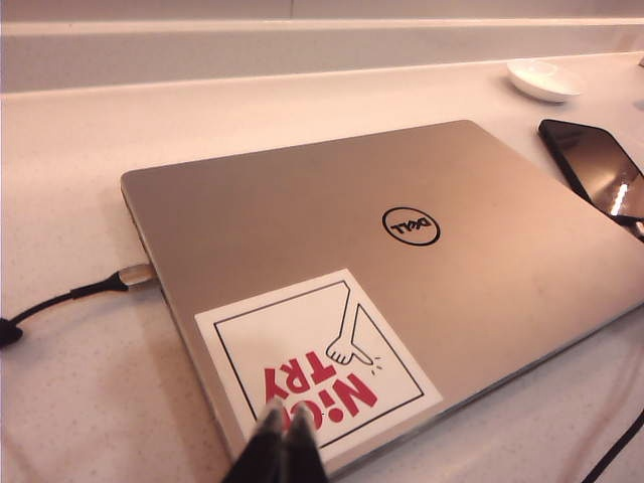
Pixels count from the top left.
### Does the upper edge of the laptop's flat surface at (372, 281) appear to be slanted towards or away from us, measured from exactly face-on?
away from us

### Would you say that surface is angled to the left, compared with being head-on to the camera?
no

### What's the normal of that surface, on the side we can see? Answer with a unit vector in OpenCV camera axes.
x=0.15, y=-0.73, z=-0.67

